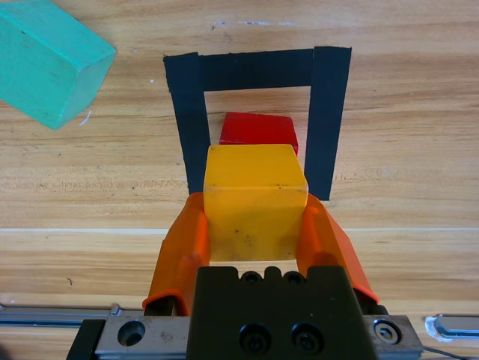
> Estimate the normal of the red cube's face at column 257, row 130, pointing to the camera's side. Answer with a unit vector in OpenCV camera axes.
[0.06, -0.77, -0.63]
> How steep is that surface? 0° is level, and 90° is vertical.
84°
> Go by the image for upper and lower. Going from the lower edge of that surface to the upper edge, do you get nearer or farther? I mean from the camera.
Farther
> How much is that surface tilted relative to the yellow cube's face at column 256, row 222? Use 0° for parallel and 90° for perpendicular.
82°
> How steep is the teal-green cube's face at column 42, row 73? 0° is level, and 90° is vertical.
1°
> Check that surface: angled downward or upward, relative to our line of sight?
Downward
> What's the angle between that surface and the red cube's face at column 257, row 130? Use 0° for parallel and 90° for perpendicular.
84°
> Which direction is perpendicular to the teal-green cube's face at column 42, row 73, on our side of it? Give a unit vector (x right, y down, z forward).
[-0.04, 0.55, -0.84]
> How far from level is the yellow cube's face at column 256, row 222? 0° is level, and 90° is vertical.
4°
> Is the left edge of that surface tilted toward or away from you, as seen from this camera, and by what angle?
4° toward me
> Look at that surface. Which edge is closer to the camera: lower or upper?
The upper edge
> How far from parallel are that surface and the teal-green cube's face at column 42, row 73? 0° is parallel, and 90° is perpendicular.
3°
